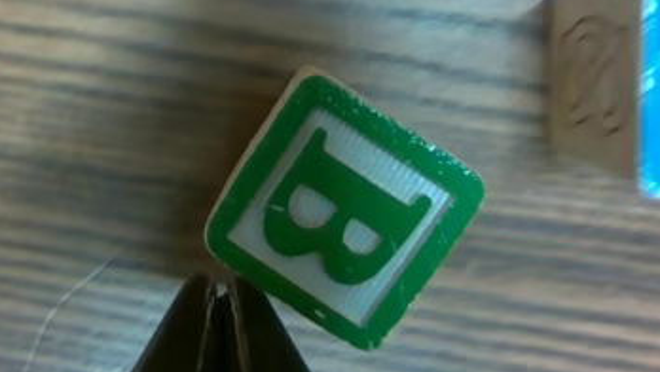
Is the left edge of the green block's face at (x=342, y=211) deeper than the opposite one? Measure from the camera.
No

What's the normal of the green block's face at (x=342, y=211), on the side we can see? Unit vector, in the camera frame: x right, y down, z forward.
[0.15, 0.14, -0.98]

